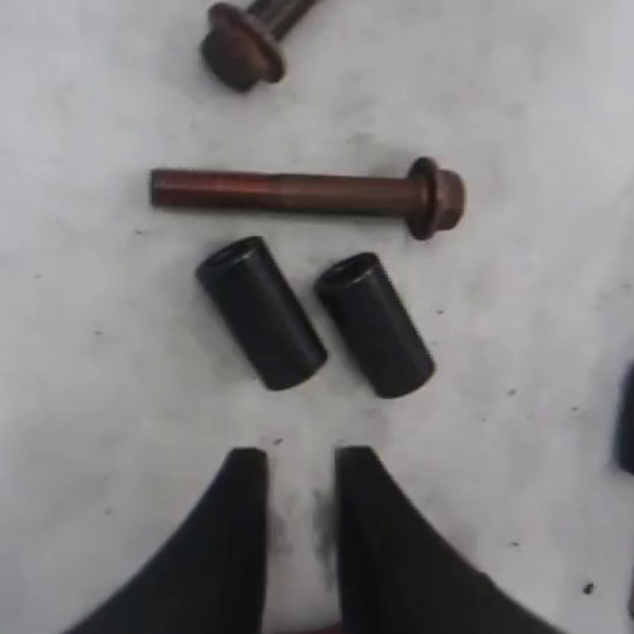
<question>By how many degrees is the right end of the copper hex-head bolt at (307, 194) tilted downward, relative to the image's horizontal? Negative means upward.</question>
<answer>3</answer>
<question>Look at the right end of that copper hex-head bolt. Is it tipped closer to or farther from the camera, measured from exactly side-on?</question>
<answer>farther</answer>
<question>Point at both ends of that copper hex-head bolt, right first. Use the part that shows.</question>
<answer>(464, 202) and (149, 185)</answer>
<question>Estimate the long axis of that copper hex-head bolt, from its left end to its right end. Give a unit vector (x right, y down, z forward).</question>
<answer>[0.96, 0.01, 0.27]</answer>
